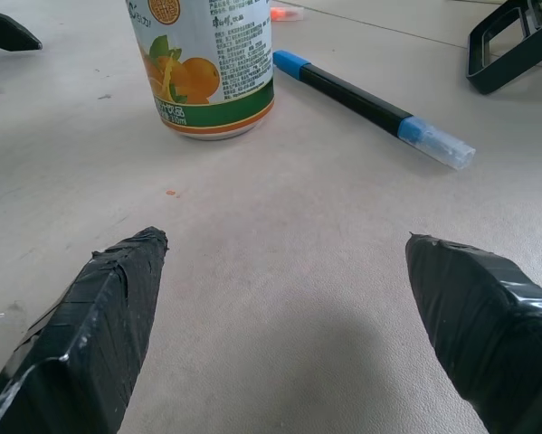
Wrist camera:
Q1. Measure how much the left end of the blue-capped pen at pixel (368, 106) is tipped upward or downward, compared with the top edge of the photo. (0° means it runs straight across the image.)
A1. 29 degrees up.

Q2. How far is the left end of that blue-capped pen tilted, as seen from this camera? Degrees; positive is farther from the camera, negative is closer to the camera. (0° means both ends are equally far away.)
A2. 38

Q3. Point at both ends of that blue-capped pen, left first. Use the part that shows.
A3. (274, 53) and (469, 163)

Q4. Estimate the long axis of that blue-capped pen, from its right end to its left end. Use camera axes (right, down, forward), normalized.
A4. x=-0.55, y=-0.59, z=0.58

